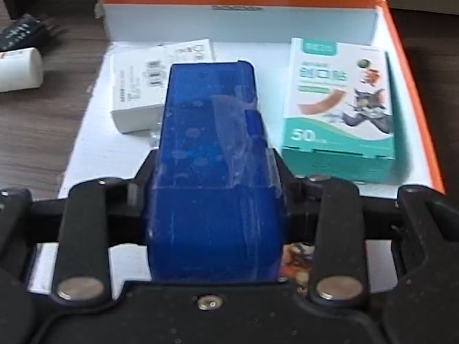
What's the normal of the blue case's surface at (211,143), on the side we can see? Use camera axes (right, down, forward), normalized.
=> [-0.01, -0.73, -0.68]
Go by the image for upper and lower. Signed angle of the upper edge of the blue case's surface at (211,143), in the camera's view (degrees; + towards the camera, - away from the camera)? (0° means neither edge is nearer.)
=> -51
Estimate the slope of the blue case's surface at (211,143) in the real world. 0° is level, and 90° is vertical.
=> 15 deg
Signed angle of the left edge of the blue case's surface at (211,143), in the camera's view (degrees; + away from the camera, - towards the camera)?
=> 3
